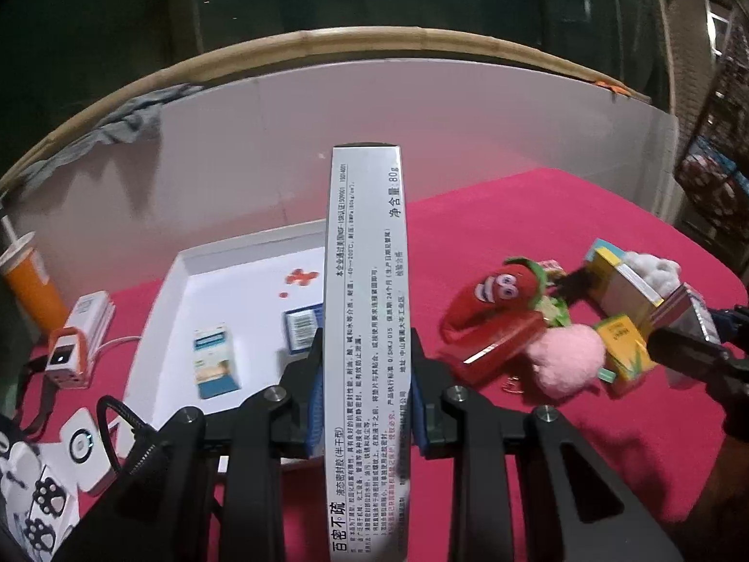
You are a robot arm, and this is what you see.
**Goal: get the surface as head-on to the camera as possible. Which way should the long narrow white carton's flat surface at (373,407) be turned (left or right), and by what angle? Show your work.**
Normal (right, down, forward): x=0.02, y=-0.29, z=-0.96
Result: Turn it 1 degree left.

